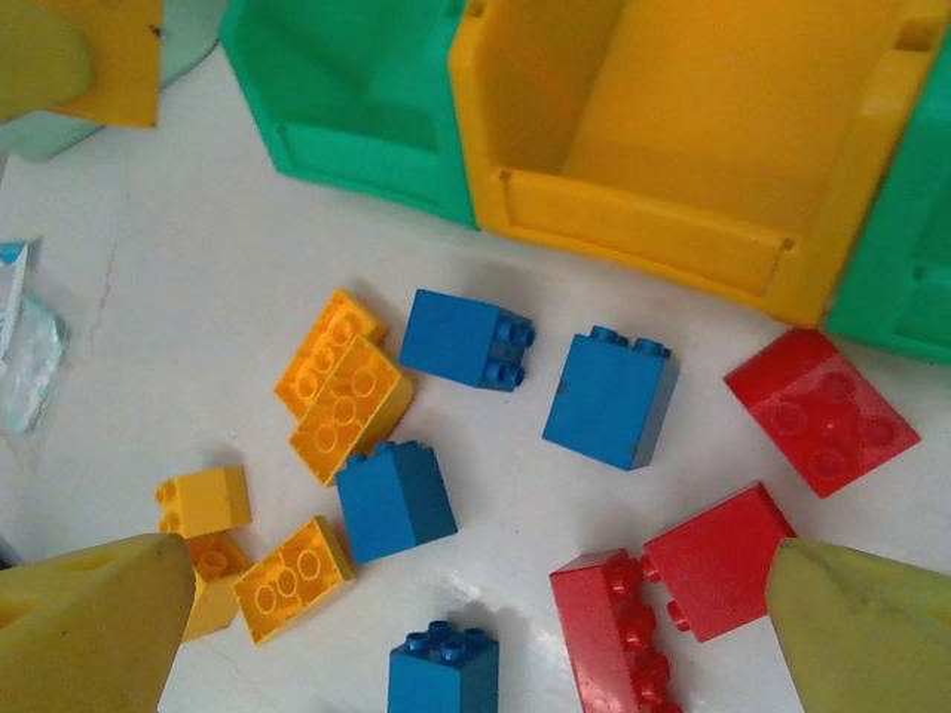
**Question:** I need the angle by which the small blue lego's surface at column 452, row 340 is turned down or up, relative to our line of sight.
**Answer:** Up by 8°.

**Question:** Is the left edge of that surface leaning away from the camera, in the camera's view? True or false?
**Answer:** True.

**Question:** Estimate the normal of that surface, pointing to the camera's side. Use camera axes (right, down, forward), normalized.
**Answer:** (-0.47, -0.10, -0.88)

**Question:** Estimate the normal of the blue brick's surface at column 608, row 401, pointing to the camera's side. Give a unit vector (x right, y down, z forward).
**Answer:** (-0.46, -0.11, -0.88)

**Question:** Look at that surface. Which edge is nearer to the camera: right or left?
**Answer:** Right.

